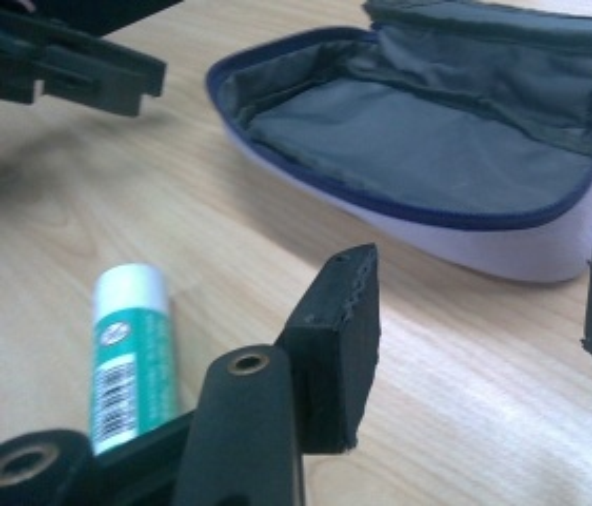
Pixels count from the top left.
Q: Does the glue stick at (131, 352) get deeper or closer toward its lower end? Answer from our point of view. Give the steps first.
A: Ends: lower (131, 445); upper (132, 264)
Axis, upper to lower (right, down, forward): (0.22, 0.65, -0.73)
Result: closer
